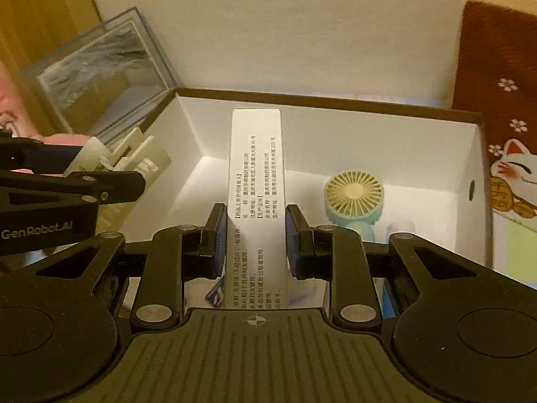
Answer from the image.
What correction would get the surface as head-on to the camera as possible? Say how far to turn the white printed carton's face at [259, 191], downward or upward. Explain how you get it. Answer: Normal (right, down, forward): (0.00, -0.44, -0.90)
Result: Turn it down by 28 degrees
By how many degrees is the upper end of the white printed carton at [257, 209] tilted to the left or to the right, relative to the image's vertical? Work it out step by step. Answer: Ends: upper [256, 108]; lower [259, 309]
Result: Left by 1 degree
